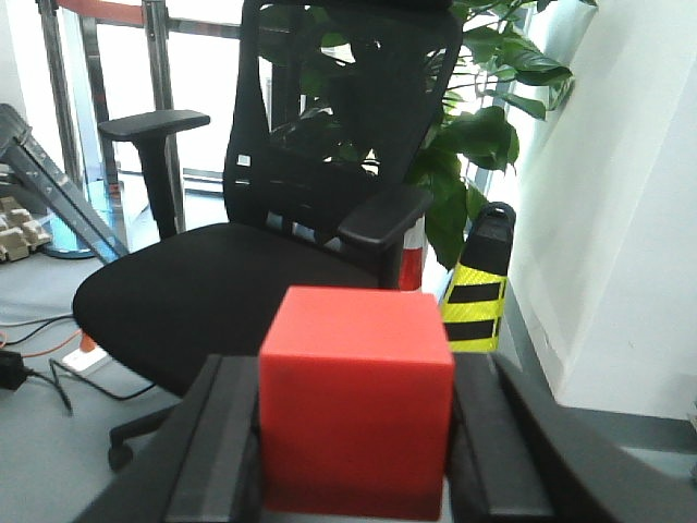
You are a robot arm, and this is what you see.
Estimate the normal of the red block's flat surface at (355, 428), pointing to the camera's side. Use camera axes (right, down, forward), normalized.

x=-0.01, y=0.41, z=-0.91

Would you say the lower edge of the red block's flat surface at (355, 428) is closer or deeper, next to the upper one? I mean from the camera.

Deeper

